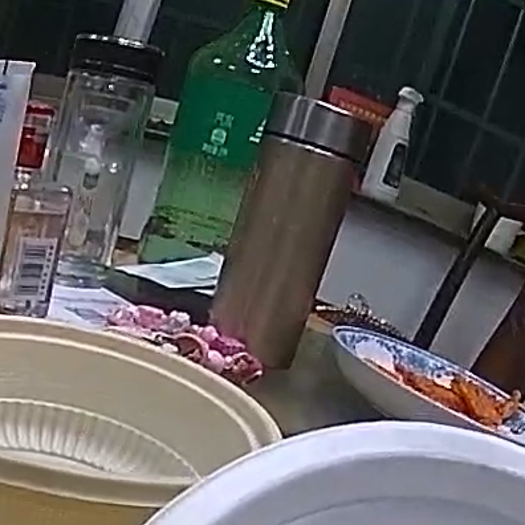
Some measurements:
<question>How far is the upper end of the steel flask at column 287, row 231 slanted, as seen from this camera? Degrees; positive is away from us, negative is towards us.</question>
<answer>-3</answer>
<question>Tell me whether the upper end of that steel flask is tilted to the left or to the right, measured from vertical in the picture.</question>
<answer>Right</answer>
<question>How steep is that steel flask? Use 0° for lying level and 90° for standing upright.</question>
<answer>87°</answer>
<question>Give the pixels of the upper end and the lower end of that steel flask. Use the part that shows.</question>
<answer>column 327, row 103 and column 245, row 361</answer>
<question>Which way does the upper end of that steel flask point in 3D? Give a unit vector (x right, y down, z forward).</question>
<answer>[0.30, -0.95, -0.11]</answer>
